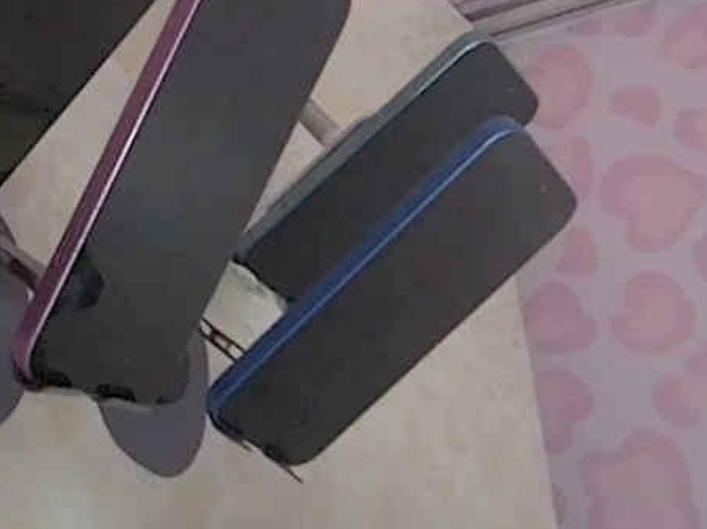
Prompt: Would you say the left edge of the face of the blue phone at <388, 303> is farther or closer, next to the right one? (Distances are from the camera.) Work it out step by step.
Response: Normal (right, down, forward): (0.52, 0.62, -0.59)
Result: closer

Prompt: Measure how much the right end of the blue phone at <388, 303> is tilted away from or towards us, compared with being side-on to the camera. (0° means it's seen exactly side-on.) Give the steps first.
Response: Ends: right <548, 153>; left <233, 448>
Axis, left to right (right, down, forward): (0.73, -0.68, -0.07)
Result: towards by 4 deg

